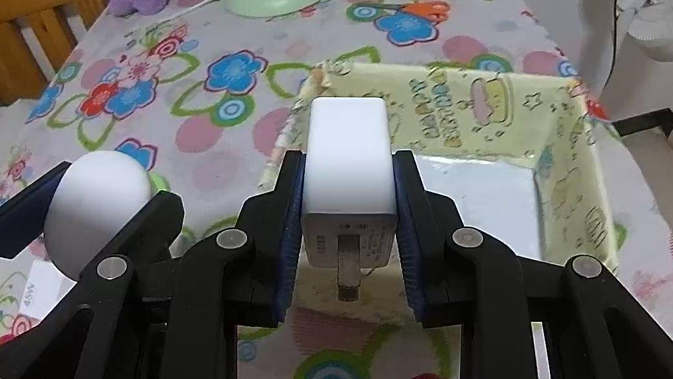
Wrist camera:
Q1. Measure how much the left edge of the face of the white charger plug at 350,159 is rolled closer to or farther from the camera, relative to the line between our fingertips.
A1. 2 degrees farther

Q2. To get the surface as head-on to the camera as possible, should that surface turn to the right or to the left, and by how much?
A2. Turn it 1 degree right

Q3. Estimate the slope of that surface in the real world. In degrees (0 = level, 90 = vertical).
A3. 5 degrees

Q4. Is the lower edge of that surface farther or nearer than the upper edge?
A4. Nearer

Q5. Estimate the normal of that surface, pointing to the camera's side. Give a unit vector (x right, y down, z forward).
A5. [-0.05, -0.50, -0.86]

